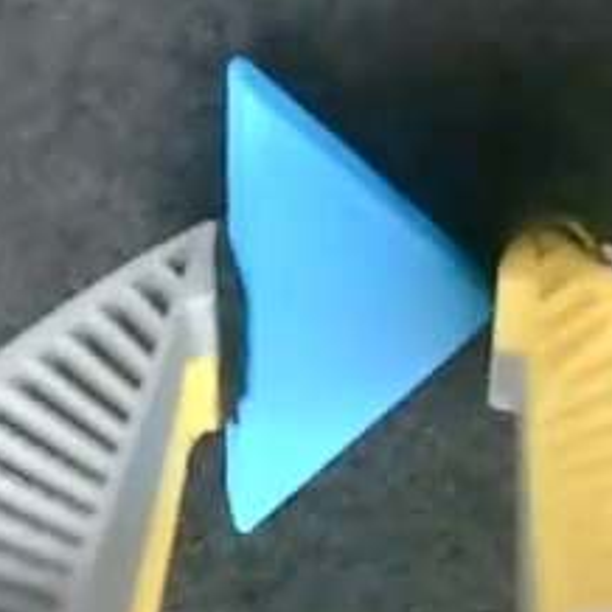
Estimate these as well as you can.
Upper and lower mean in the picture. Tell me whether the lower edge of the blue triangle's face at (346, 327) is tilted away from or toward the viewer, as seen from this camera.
away
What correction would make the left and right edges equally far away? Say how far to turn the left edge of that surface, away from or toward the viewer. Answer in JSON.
{"turn": "away", "degrees": 4}
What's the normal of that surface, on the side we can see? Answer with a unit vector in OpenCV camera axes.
[0.03, 0.56, -0.83]
